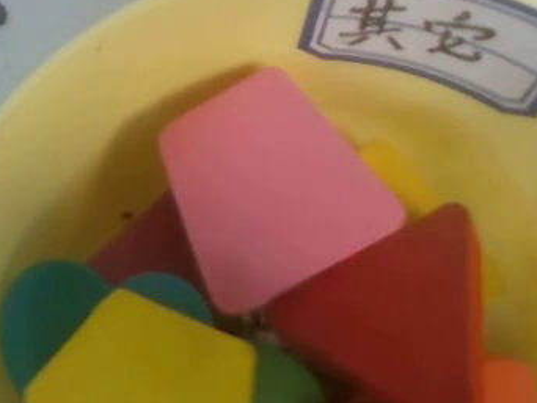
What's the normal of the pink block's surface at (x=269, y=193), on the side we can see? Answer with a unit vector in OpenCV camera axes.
(0.13, -0.11, -0.99)

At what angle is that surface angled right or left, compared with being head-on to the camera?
Right by 7 degrees.

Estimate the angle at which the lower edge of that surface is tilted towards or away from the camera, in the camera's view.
Towards the camera by 7 degrees.

